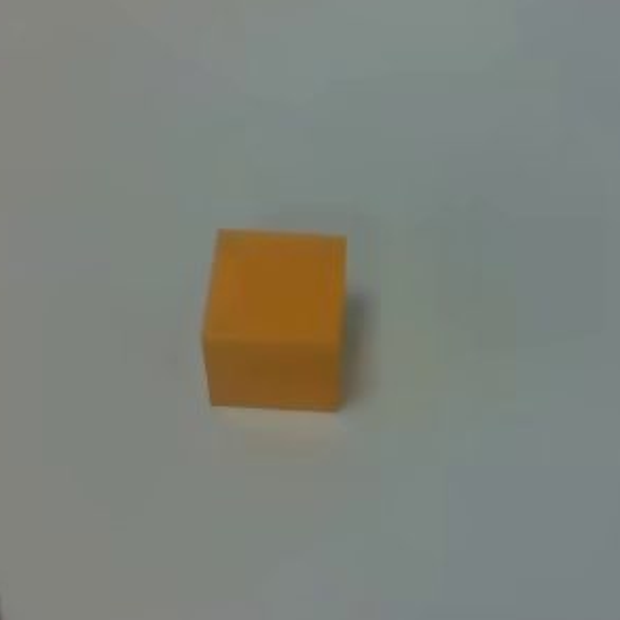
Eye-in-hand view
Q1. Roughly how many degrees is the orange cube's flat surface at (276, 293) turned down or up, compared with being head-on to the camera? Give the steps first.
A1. Normal (right, down, forward): (0.00, -0.59, -0.80)
Result: 37° up

